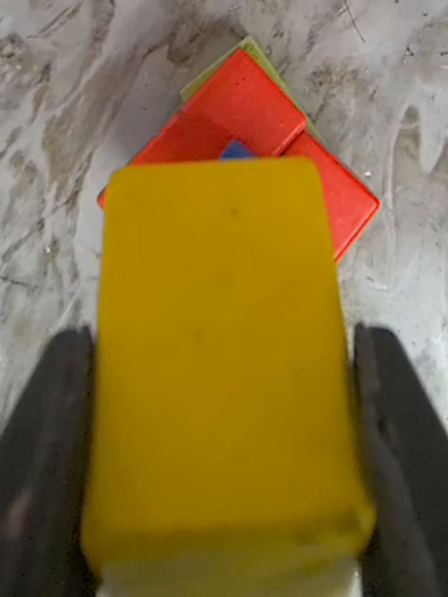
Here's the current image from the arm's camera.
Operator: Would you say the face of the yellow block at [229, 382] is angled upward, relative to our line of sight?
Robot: yes
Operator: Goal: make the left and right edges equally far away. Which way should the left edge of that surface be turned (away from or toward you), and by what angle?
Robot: turn it toward me by 1 degree
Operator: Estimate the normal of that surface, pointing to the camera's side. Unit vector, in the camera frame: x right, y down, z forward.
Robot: [-0.03, -0.46, -0.89]
